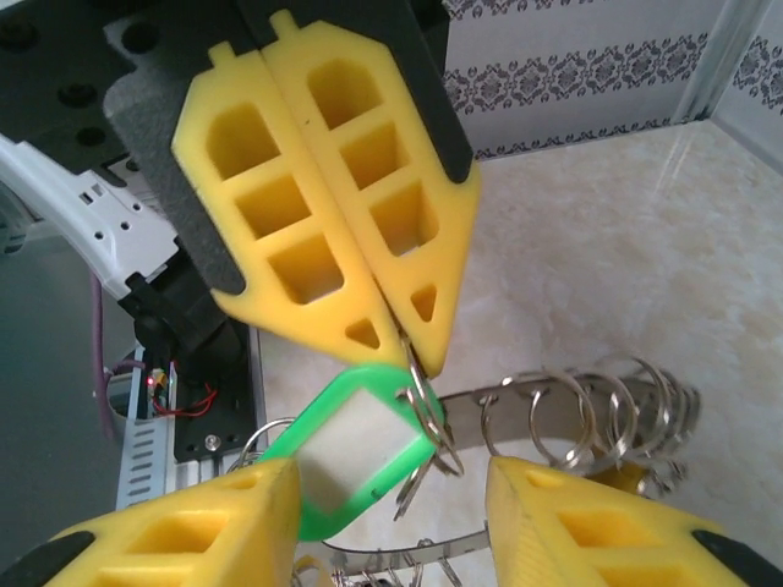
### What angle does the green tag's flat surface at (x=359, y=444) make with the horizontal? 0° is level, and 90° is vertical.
53 degrees

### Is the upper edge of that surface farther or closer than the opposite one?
closer

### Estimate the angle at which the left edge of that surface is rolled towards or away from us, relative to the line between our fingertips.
0 degrees

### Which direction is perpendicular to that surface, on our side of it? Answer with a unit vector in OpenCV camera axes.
(0.00, 0.22, -0.98)

